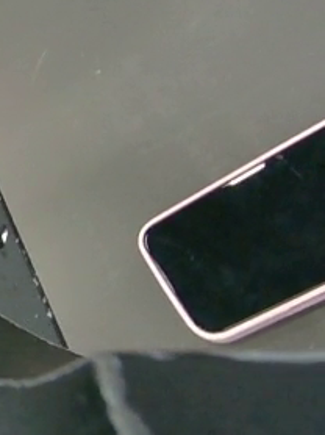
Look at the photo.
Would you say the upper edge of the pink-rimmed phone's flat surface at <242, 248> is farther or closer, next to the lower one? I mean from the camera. Farther.
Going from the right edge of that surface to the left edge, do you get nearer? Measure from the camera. No.
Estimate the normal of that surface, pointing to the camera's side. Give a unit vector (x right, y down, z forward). x=-0.30, y=-0.35, z=-0.89
